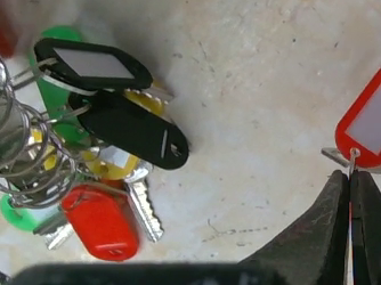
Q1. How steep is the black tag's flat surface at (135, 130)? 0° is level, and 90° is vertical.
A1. 75 deg.

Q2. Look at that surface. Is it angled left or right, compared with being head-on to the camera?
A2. Right.

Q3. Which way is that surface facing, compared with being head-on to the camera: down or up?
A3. Up.

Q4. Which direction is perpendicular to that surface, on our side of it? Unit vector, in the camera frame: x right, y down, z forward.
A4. x=0.67, y=-0.26, z=-0.70

